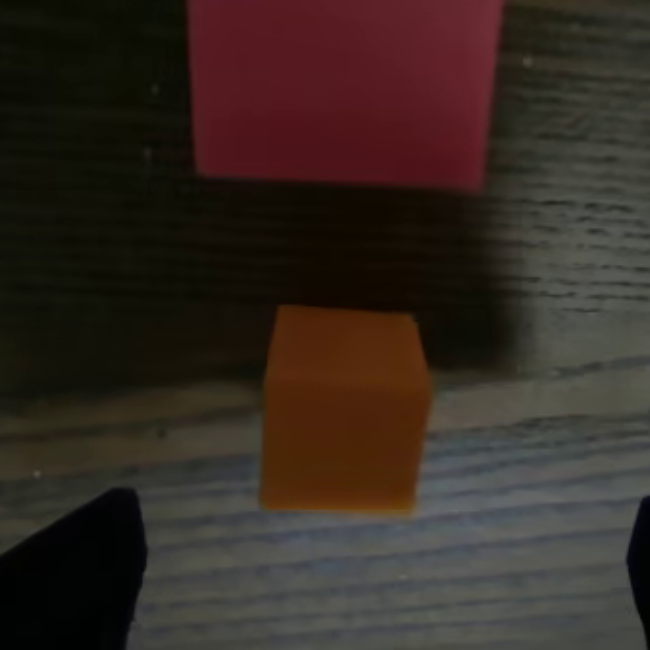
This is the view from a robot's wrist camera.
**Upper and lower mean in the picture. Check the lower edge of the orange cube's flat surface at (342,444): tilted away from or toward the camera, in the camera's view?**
away from the camera

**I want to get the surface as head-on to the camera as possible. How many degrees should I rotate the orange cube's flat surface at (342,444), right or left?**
turn it 1 degree right

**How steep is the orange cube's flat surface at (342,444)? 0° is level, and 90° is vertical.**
2 degrees

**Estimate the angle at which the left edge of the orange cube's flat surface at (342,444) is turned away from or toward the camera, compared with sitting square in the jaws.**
6 degrees toward the camera

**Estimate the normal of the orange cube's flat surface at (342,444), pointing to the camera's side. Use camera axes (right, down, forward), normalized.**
x=-0.04, y=0.41, z=-0.91

